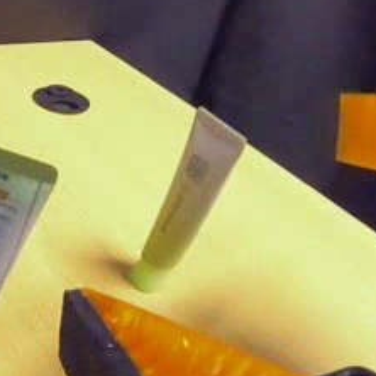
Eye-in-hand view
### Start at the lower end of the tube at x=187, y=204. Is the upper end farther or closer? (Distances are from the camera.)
closer

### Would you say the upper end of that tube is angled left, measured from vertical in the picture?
no

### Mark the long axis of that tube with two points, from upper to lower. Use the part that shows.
x=228, y=117 and x=140, y=289

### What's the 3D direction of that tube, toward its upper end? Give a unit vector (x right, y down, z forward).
x=0.30, y=-0.73, z=-0.61

